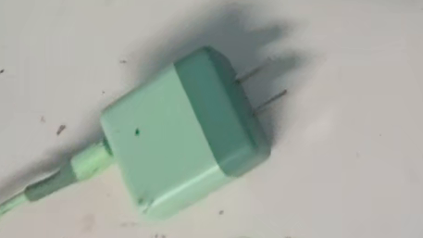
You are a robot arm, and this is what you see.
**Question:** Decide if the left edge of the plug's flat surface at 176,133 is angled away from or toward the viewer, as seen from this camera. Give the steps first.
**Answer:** Normal (right, down, forward): (-0.30, -0.05, -0.95)
Result: Away.

